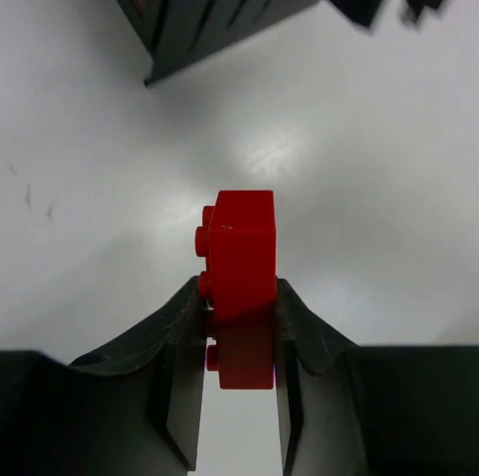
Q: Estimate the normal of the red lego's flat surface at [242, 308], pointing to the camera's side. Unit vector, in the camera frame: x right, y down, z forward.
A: x=-0.04, y=0.42, z=-0.91
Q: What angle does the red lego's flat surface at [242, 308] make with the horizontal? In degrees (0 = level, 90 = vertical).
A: 33 degrees
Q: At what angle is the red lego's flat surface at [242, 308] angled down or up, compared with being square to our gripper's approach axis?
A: 25 degrees up
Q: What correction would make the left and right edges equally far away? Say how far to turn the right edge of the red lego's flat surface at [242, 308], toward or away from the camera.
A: turn it 2 degrees away from the camera
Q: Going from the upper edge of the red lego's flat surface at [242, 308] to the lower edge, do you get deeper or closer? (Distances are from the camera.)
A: deeper
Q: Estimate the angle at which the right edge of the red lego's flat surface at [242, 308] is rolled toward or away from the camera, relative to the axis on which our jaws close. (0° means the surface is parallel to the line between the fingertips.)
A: 0 degrees
